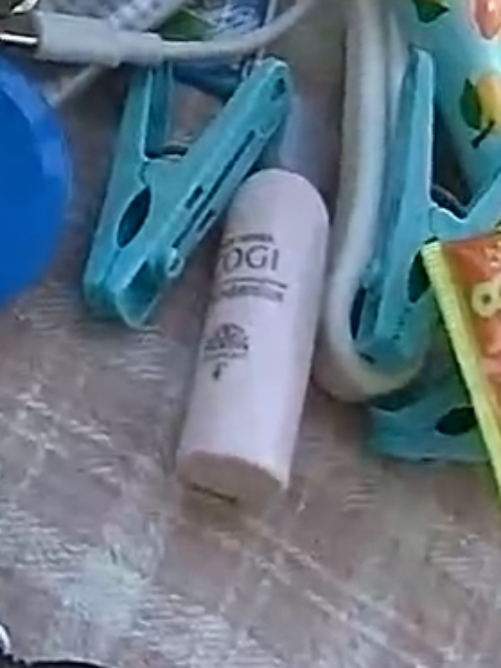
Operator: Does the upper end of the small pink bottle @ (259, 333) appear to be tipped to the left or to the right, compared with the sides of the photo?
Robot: Right.
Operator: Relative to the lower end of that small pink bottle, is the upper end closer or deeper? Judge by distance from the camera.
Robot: Deeper.
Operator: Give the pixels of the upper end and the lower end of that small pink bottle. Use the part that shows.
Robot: (285, 165) and (221, 498)
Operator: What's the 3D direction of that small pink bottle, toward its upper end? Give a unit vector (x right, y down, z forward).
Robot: x=0.19, y=-0.89, z=0.42
